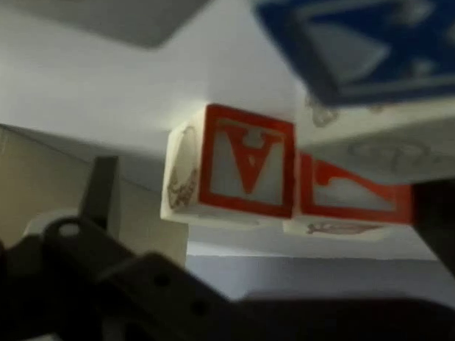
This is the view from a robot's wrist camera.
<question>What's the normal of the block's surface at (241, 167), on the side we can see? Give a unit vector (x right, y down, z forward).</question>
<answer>(0.23, -0.28, -0.93)</answer>
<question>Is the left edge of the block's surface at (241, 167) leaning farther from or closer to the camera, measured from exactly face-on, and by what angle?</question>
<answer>Closer to the camera by 15 deg</answer>
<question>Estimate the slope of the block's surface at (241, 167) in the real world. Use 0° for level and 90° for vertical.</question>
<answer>89 deg</answer>
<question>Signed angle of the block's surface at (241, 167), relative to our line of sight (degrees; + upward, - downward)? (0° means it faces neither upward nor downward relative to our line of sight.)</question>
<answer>17</answer>
